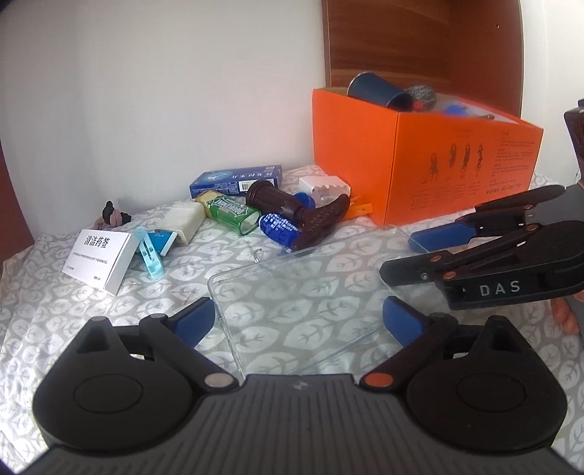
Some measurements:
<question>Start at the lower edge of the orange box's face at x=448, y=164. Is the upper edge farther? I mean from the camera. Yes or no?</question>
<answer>no</answer>
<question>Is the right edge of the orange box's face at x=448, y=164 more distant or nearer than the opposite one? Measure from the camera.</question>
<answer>more distant</answer>
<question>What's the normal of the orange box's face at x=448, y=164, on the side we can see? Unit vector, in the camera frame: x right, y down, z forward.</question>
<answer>(0.27, 0.55, -0.79)</answer>
